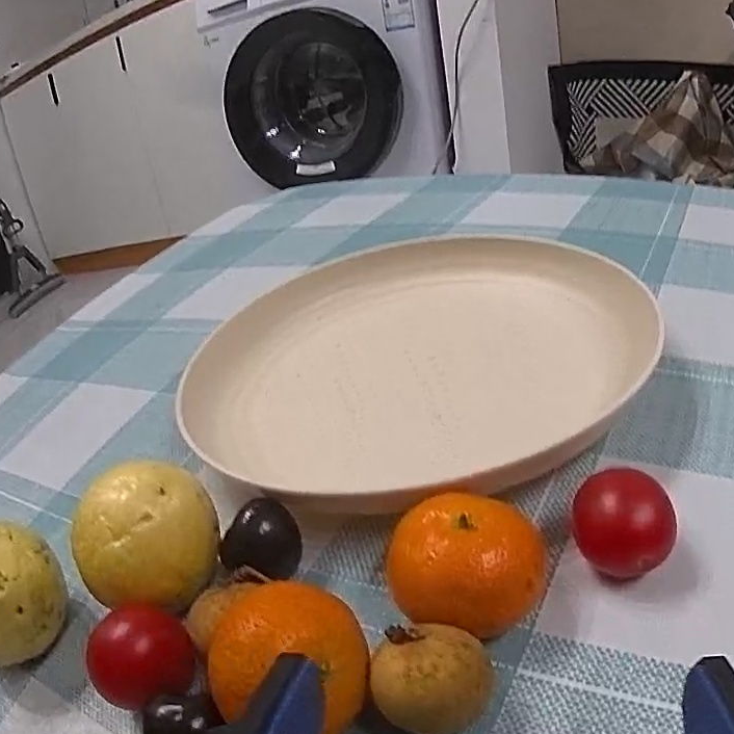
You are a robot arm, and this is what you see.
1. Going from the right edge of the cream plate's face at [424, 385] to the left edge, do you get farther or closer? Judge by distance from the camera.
Farther
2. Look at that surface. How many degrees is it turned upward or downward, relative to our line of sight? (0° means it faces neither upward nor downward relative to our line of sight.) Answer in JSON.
{"direction": "up", "degrees": 55}
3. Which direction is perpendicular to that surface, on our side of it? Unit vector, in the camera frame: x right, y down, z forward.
(-0.23, -0.82, -0.52)
